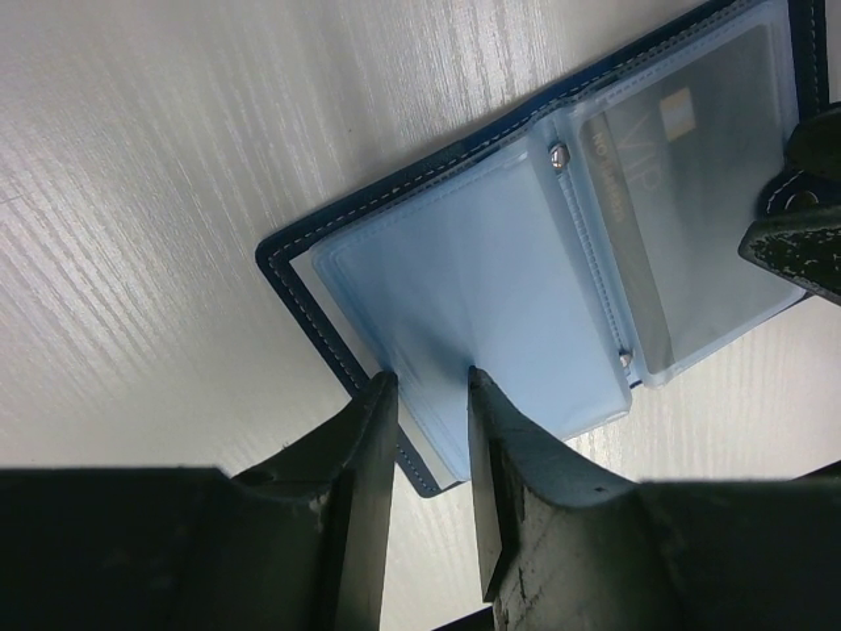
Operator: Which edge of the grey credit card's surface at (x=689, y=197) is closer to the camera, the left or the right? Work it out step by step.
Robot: Normal (right, down, forward): [0.24, 0.42, -0.88]
Result: The left edge
